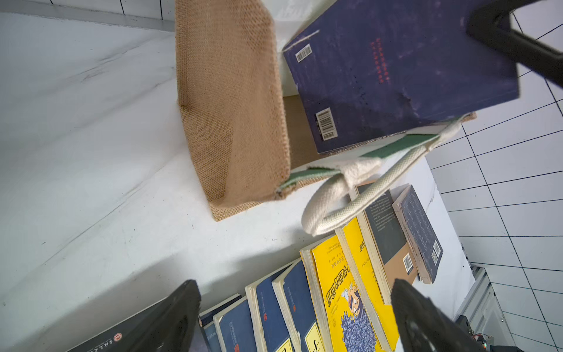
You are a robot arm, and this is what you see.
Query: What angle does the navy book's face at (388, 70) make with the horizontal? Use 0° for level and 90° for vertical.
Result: 86°.
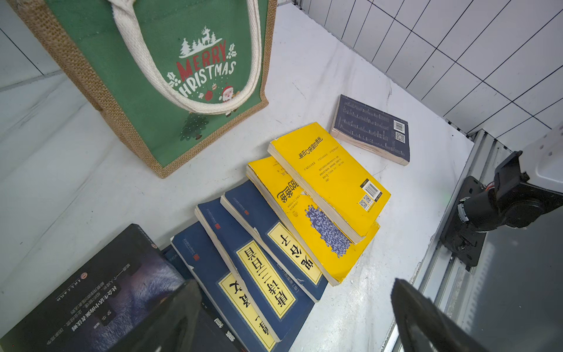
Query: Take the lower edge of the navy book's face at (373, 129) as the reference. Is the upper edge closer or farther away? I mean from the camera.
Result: Farther away.
